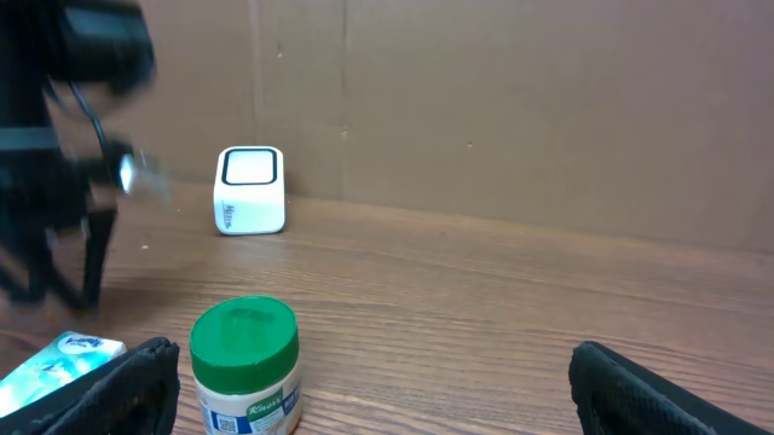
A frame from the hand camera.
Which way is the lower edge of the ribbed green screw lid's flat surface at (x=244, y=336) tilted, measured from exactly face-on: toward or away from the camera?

Toward.

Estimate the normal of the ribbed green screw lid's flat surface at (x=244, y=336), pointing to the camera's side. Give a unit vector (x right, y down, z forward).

(0.06, -0.90, -0.43)

